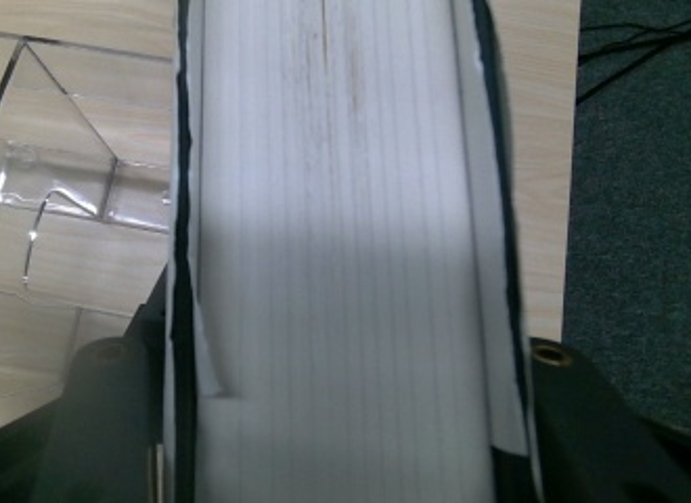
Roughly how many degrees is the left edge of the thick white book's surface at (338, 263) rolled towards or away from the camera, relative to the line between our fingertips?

away by 3°

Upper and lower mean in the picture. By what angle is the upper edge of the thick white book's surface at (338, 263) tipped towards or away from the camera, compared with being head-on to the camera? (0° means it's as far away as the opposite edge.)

away by 6°

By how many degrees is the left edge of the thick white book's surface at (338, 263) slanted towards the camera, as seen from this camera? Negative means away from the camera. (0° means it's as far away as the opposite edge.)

7

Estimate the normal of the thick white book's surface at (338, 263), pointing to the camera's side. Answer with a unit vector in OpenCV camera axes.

[0.14, -0.13, -0.98]

